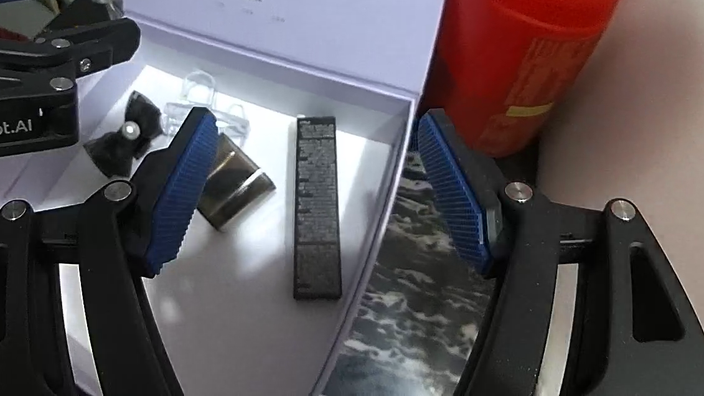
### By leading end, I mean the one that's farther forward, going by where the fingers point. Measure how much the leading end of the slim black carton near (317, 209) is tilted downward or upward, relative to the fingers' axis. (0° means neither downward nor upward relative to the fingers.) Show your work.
Ends: upper (315, 117); lower (318, 300)
Axis, lower to upper (right, down, forward): [-0.07, -0.93, 0.36]
Fingers: [-0.08, -0.68, 0.73]
Result: Upward by 26°.

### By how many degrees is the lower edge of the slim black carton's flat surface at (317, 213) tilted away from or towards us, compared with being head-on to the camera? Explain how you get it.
Normal (right, down, forward): [0.06, -0.36, -0.93]
Result: Towards us by 19°.

